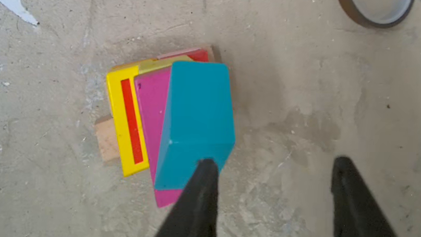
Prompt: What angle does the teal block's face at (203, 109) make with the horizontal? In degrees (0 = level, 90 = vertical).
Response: 33°

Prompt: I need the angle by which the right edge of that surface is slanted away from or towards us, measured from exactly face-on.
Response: 13° away

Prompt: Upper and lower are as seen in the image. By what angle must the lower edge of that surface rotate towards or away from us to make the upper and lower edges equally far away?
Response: turn it 21° away from us

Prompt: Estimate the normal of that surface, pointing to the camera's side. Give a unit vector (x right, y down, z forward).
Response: [0.22, -0.34, -0.91]

